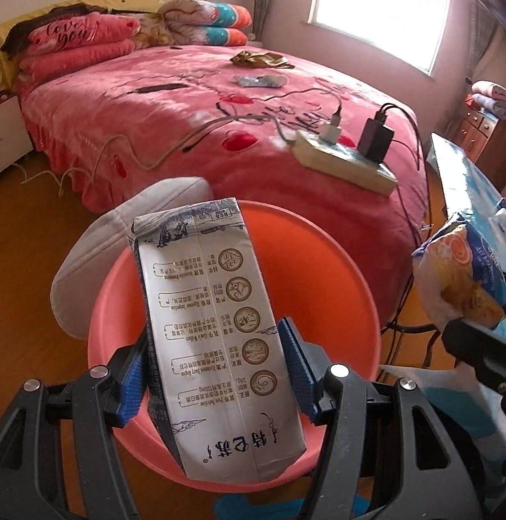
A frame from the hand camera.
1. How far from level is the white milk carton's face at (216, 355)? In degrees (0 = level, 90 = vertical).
10°
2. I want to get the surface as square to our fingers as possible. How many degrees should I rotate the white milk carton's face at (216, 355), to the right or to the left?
turn it to the left by 6°
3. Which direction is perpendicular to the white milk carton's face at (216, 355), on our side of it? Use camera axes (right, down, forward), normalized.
x=0.22, y=-0.41, z=-0.88
